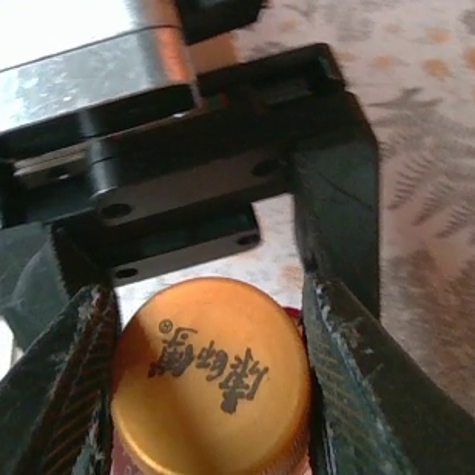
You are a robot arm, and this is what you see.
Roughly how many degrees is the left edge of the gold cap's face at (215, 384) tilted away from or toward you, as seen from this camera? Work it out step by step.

Normal (right, down, forward): [-0.09, -0.32, -0.94]
Result: 7 degrees away from me

